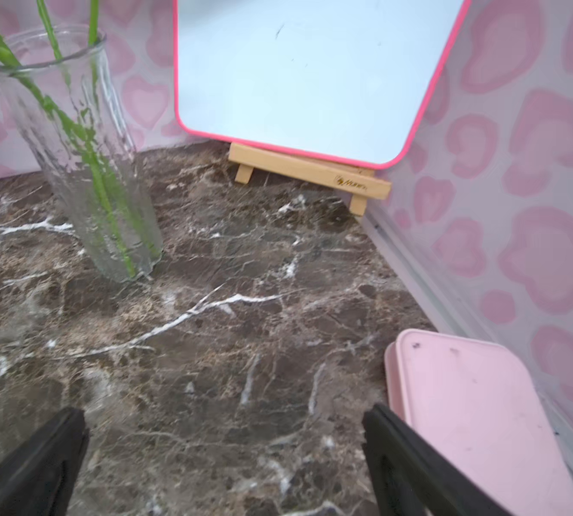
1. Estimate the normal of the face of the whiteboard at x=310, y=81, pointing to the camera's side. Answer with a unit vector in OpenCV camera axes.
x=-0.13, y=0.53, z=-0.84
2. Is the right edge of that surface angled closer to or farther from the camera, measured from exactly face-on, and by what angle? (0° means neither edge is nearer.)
4° closer to the camera.
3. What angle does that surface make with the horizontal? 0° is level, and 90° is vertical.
74°.
